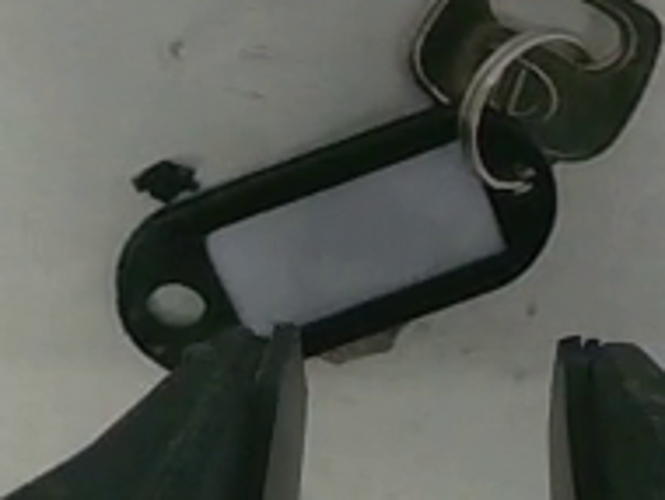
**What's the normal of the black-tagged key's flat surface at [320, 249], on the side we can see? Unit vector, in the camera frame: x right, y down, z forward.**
(0.10, 0.48, -0.87)

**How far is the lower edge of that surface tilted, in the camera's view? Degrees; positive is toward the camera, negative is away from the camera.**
-29

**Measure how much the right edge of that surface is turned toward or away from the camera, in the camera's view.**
6° away.

